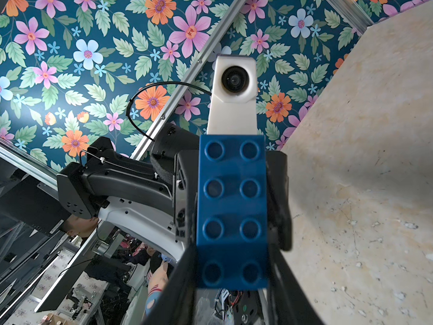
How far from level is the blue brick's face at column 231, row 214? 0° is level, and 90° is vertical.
72°

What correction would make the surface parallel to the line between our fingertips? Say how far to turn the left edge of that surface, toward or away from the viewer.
Turn it away from the viewer by 1°

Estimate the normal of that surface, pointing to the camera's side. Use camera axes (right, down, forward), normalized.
x=-0.04, y=-0.13, z=-0.99

